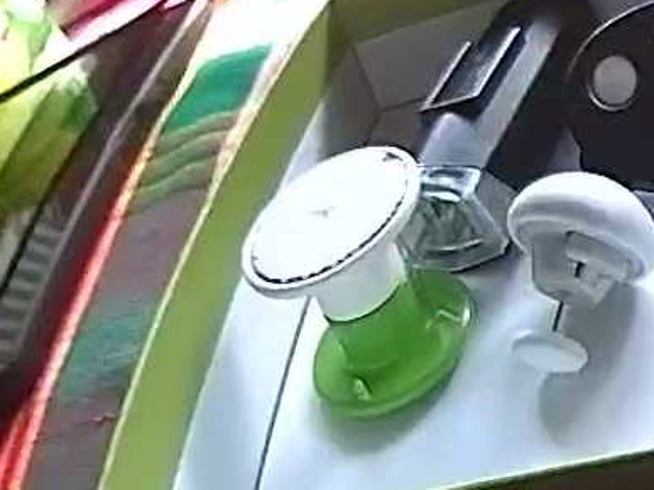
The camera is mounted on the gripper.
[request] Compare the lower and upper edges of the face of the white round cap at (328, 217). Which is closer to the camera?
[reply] Lower
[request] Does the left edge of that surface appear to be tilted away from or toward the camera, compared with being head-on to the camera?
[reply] Away
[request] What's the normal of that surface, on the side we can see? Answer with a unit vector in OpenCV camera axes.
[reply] [-0.44, -0.73, -0.52]
